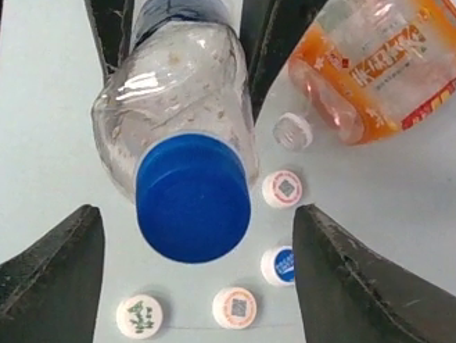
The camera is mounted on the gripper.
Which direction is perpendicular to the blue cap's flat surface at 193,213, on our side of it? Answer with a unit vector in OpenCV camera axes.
[0.11, 0.38, -0.92]
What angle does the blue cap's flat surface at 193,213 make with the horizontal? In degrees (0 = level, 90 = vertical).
38°
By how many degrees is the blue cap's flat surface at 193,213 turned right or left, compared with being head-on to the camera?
4° right
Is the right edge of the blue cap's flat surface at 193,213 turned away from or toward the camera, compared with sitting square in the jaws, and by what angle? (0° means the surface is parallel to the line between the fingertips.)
4° away
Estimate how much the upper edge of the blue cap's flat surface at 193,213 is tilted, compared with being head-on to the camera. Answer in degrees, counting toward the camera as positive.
27
